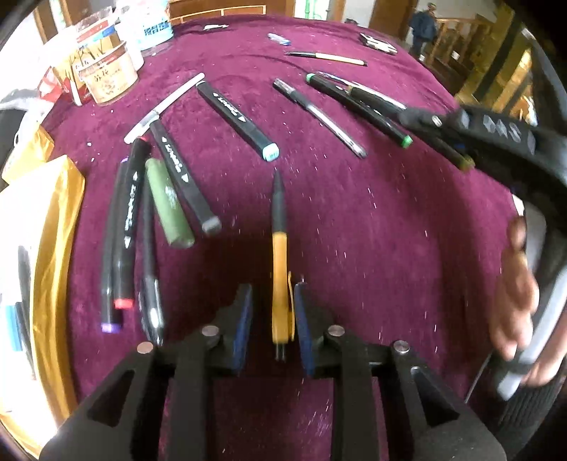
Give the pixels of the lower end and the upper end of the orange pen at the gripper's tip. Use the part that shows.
(282, 360) and (276, 170)
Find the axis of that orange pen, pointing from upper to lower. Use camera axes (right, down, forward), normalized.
[0.04, 0.91, -0.41]
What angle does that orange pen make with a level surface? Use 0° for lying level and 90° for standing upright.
2 deg
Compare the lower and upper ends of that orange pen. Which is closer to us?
the lower end
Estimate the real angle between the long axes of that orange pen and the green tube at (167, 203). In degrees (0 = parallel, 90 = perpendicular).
28 deg
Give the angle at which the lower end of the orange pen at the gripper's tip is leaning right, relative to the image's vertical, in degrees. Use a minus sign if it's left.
2
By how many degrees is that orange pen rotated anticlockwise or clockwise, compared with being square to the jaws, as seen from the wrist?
2 deg anticlockwise
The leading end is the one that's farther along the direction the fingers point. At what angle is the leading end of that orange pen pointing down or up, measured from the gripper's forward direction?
51 deg up
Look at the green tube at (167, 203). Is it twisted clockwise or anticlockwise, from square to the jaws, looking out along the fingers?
anticlockwise
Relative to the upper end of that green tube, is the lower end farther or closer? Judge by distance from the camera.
closer
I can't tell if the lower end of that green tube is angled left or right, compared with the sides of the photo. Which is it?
right
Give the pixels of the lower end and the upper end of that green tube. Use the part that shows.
(183, 250) and (154, 156)
